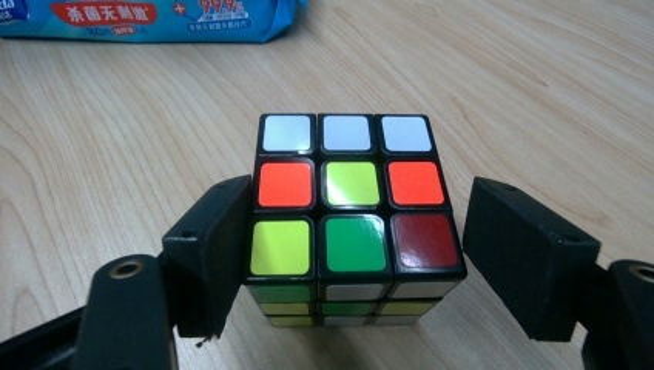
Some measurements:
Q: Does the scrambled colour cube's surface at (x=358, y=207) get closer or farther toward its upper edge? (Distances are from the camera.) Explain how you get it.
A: Normal (right, down, forward): (-0.02, -0.51, -0.86)
Result: farther
